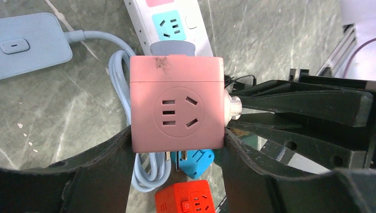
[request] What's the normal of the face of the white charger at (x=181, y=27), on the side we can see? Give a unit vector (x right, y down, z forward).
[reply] x=0.49, y=0.15, z=-0.86
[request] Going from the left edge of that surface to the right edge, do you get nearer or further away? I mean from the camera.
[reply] further away
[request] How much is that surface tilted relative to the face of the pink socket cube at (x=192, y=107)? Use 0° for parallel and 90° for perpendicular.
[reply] 25 degrees
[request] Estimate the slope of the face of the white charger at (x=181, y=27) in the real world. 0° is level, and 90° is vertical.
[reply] 3 degrees
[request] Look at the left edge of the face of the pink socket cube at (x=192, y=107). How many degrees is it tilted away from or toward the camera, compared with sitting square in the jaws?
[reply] toward by 5 degrees
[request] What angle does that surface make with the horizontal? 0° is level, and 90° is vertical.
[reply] 28 degrees
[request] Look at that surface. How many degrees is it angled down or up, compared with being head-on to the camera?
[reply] down by 4 degrees
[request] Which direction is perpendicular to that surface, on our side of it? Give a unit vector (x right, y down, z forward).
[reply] x=0.09, y=0.06, z=-0.99
